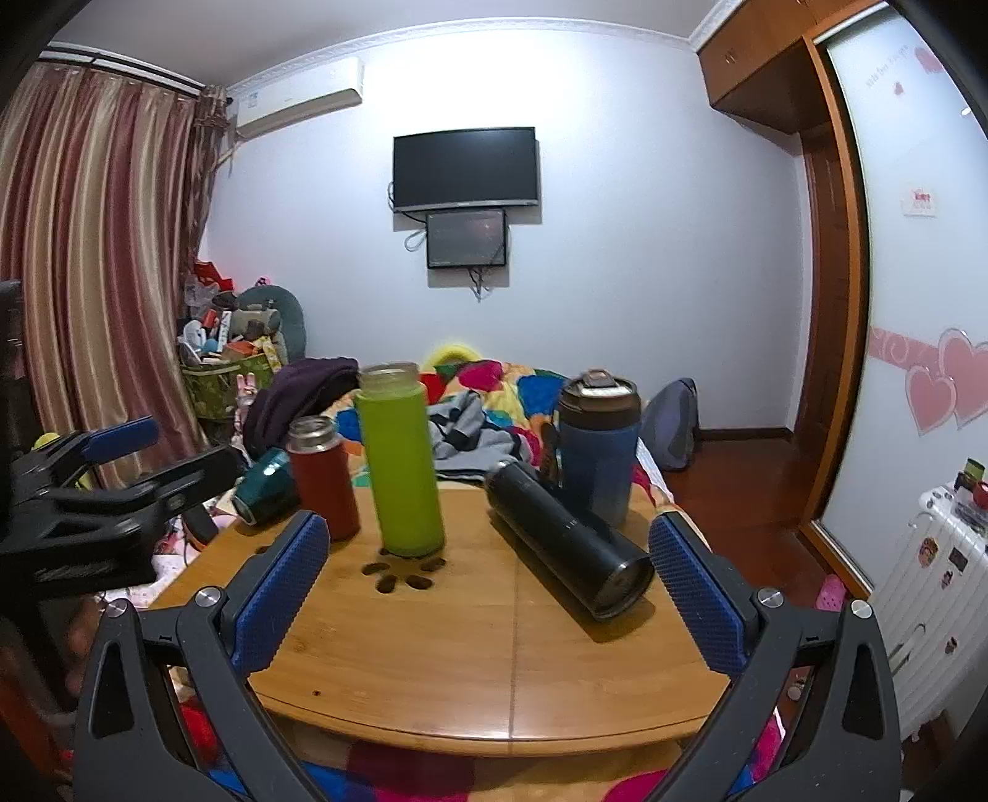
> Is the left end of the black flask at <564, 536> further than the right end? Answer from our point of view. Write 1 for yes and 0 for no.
1
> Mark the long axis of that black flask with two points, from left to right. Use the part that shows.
<491, 469> and <638, 601>
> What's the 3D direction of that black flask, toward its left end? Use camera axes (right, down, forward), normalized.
x=-0.44, y=-0.25, z=0.86
